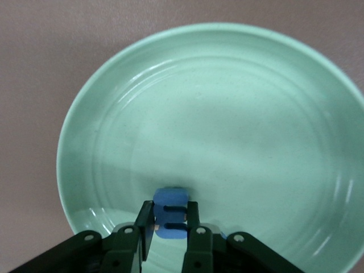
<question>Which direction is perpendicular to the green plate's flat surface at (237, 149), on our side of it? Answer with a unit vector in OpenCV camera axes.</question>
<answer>(-0.14, 0.28, -0.95)</answer>
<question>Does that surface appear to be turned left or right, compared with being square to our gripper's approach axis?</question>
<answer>Left</answer>
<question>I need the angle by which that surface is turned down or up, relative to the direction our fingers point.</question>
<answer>12° down</answer>
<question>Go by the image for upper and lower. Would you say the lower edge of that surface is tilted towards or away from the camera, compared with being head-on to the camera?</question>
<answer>Away</answer>
